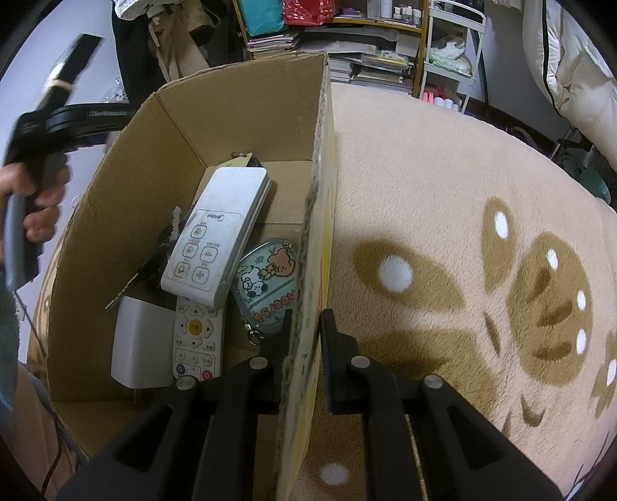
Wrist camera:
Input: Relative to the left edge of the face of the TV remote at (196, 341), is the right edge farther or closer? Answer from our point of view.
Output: closer
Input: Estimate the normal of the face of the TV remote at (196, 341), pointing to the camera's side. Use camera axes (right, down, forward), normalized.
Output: (-0.07, -0.30, -0.95)
